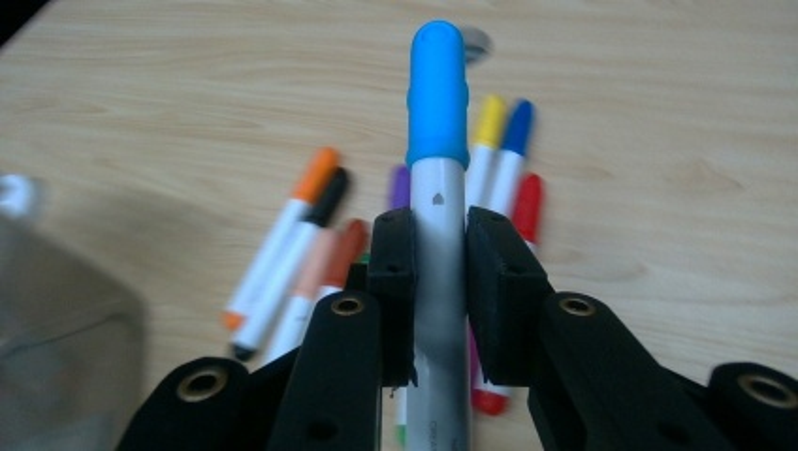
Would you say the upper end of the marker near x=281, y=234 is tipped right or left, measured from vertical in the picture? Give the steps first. Ends: upper x=332, y=148; lower x=226, y=326
Result: Right
